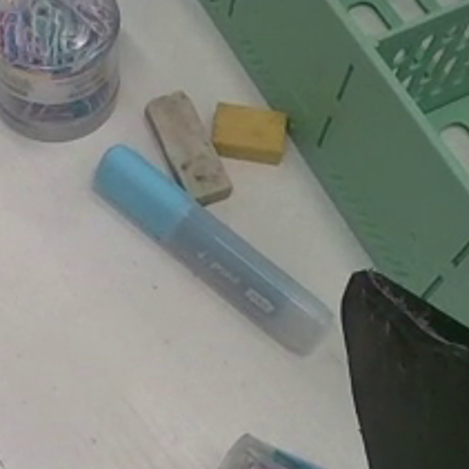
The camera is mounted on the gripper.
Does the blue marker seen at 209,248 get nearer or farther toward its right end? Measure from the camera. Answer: Nearer.
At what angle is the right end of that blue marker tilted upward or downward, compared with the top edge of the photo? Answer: 40° downward.
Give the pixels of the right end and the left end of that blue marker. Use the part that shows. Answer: 320,340 and 101,159
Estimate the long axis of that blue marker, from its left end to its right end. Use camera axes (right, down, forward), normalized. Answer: (0.76, 0.63, -0.16)
